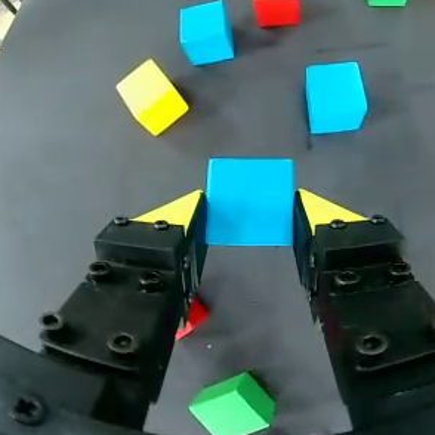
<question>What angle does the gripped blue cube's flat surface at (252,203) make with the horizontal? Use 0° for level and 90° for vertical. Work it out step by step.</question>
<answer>Normal (right, down, forward): (-0.12, 0.00, -0.99)
Up: (-0.26, -0.07, -0.96)
Result: 9°</answer>
